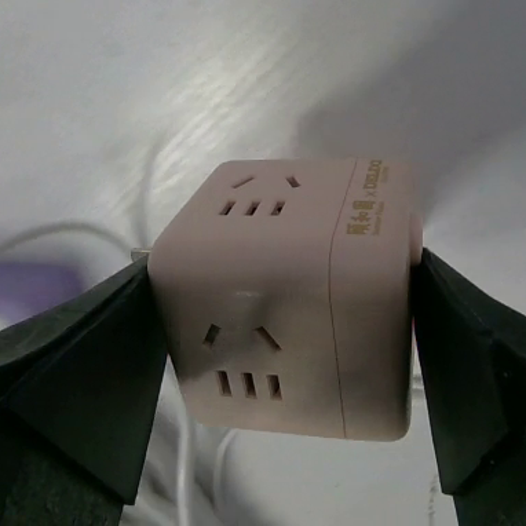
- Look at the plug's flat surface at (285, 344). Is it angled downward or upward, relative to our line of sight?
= down
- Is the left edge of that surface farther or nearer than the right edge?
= farther
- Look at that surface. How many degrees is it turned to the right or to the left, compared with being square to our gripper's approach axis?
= left by 10°
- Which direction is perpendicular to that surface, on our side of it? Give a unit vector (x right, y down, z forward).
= [-0.25, 0.57, -0.78]
